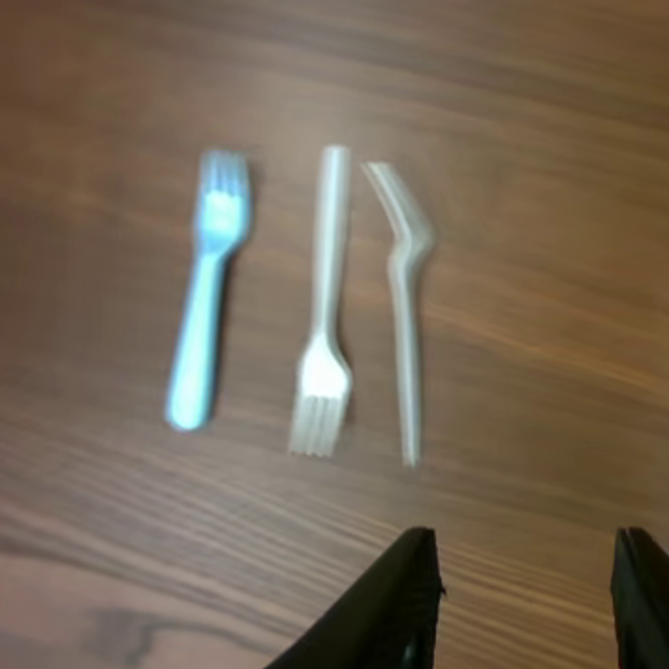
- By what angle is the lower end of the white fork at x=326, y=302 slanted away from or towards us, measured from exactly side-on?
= away by 7 degrees
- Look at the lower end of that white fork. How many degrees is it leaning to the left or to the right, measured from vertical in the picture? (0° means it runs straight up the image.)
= left by 3 degrees
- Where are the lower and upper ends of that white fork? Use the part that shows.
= x=319, y=455 and x=335, y=146
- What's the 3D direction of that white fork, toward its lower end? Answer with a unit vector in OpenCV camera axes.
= (-0.05, 0.98, 0.17)
